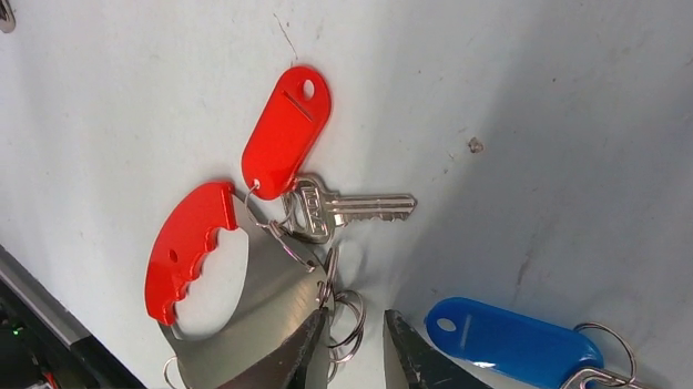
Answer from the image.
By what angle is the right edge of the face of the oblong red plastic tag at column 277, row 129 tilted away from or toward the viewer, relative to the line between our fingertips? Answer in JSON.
{"direction": "toward", "degrees": 31}
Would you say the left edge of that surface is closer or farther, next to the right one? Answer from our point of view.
farther
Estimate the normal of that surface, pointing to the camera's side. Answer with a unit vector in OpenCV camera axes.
(-0.54, 0.13, -0.83)
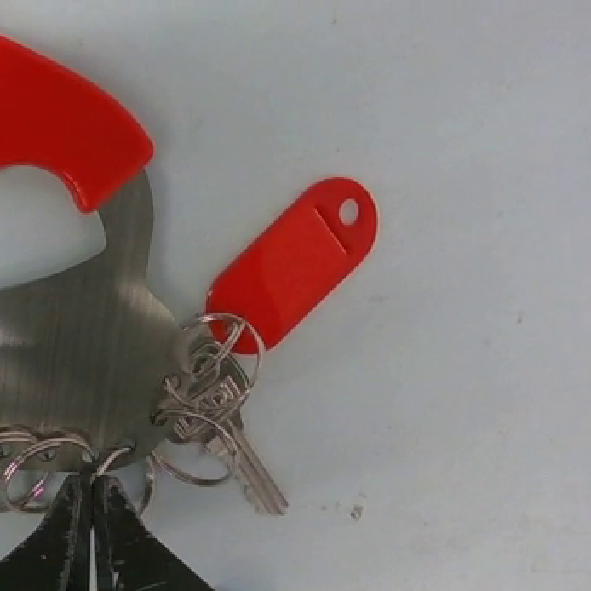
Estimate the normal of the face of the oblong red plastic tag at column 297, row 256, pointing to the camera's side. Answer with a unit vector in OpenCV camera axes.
(0.54, 0.05, -0.84)
